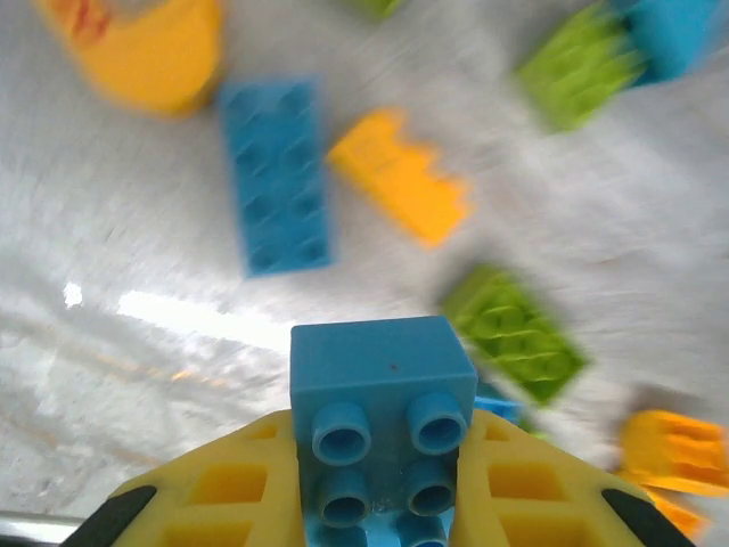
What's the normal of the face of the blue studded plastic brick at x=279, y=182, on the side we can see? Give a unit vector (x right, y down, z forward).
(0.21, 0.26, -0.94)
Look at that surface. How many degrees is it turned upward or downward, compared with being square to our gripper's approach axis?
10 degrees up.
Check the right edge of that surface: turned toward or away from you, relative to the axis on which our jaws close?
Away.
